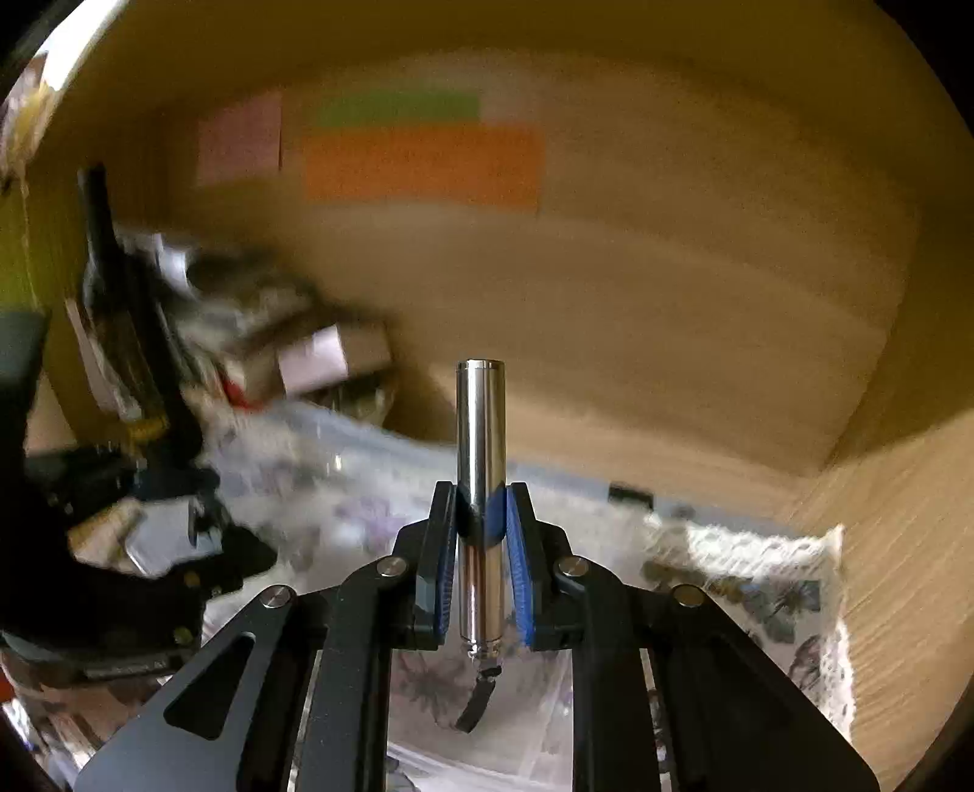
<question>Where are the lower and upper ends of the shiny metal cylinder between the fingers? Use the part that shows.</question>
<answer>column 481, row 660 and column 481, row 359</answer>
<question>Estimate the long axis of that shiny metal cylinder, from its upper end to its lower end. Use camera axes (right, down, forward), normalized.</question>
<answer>[0.00, 1.00, -0.06]</answer>
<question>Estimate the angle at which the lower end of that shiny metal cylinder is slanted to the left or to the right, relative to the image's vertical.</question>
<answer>0°</answer>
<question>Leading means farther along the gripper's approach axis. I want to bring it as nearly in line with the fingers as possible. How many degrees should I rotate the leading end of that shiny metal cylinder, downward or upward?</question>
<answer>Turn it down by 73°</answer>
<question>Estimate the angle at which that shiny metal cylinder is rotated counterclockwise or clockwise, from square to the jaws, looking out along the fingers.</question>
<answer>0°</answer>
